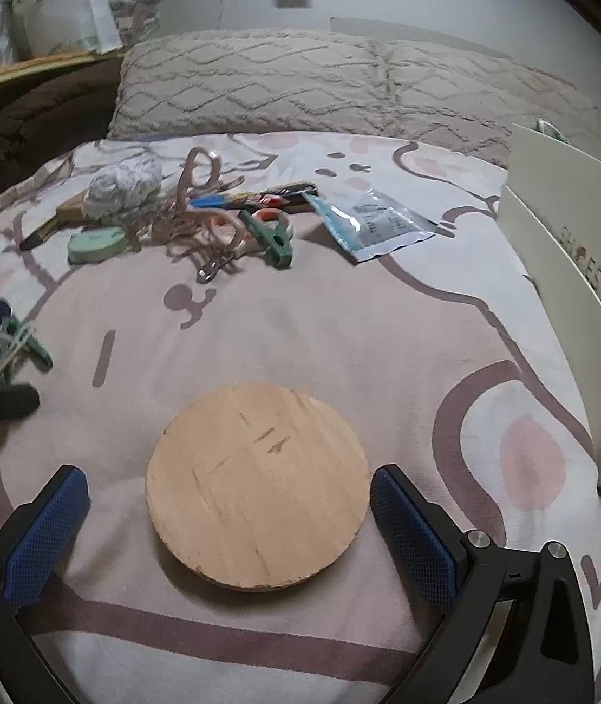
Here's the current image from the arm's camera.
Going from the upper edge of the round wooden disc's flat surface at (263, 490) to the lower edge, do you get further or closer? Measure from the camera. closer
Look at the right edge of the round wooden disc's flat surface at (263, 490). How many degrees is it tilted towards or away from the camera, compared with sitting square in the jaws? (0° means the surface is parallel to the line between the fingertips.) towards by 6°
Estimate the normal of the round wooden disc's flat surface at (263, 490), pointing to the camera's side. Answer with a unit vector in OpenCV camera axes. x=0.06, y=-0.69, z=-0.72
